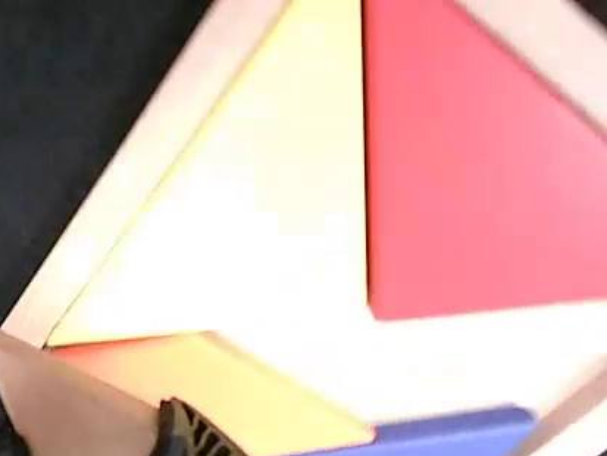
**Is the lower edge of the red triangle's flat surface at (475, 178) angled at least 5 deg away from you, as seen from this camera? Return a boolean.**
true

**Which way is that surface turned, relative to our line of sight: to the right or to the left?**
right

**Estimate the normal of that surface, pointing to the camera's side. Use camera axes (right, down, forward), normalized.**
[0.15, 0.33, -0.93]

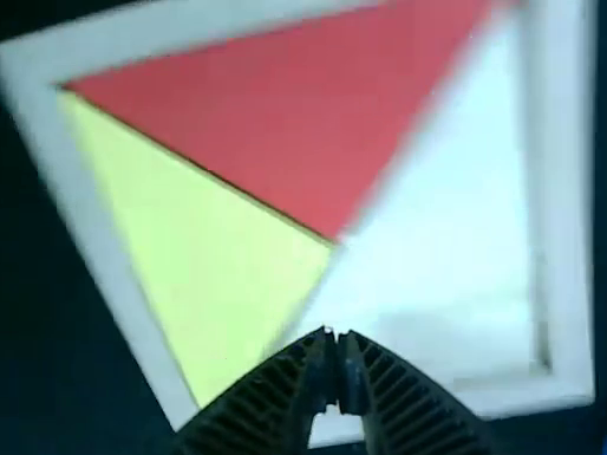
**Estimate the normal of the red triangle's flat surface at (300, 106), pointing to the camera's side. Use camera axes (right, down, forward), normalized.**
[-0.10, 0.31, -0.95]

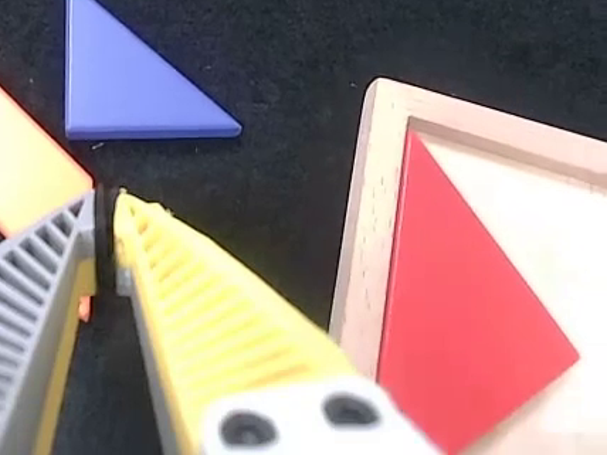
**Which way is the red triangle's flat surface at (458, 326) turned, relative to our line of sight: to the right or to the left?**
right

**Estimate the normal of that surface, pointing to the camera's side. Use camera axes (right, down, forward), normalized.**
[0.32, -0.22, -0.92]

